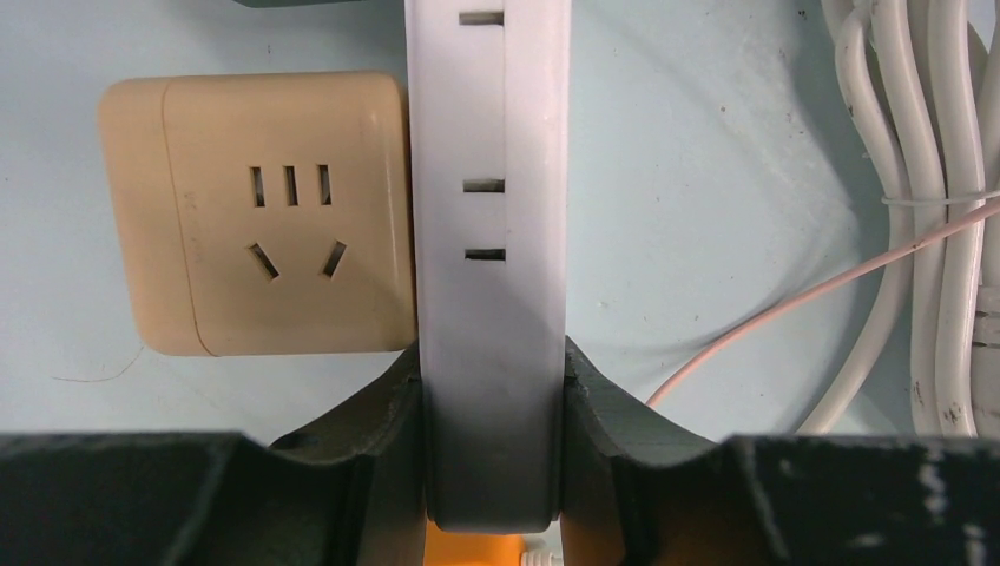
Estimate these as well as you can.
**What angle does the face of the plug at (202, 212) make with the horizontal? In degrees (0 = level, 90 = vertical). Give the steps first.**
Normal (right, down, forward): [0.01, 0.25, -0.97]
Up: [-0.17, 0.22, -0.96]
Result: 11 degrees

